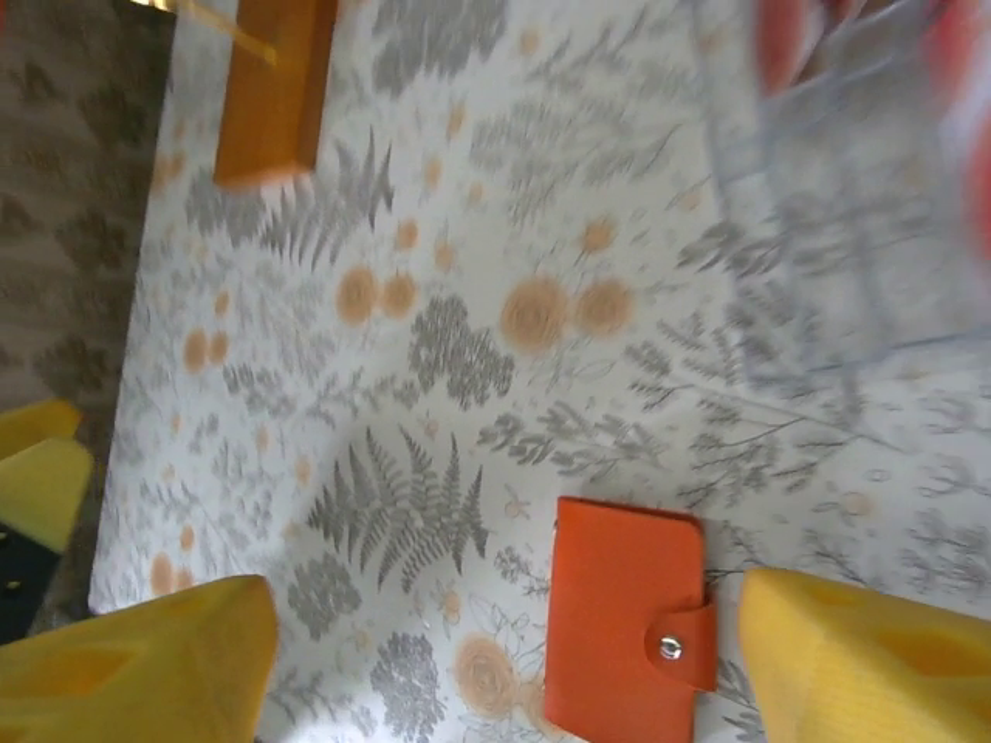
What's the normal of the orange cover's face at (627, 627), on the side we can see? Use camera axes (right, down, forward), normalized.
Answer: [-0.62, -0.12, -0.78]
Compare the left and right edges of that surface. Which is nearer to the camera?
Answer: Right.
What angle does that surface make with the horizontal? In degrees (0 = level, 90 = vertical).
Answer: 2 degrees.
